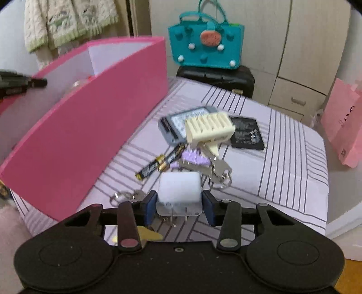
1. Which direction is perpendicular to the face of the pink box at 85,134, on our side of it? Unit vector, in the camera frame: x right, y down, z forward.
[0.92, 0.30, -0.25]
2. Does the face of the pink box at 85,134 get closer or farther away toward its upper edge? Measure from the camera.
Closer.
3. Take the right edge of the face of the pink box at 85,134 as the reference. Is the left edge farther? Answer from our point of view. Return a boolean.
False
